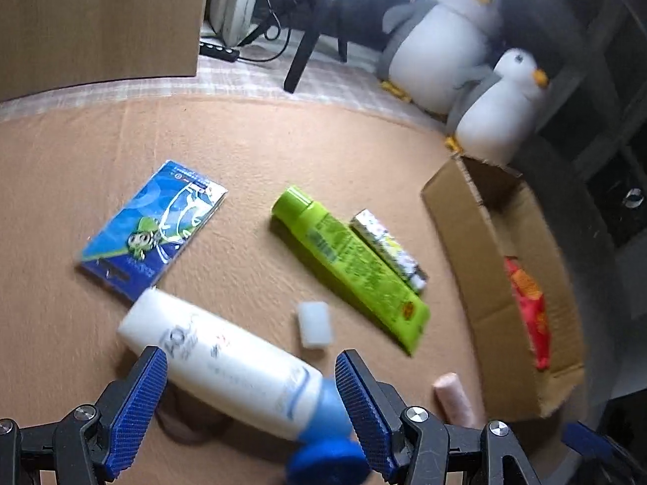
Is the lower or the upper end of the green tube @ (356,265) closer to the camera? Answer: the upper end
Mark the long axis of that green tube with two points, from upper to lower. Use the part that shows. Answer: (282,194) and (425,340)
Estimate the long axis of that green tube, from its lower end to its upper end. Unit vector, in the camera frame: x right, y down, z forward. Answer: x=-0.72, y=-0.69, z=-0.08
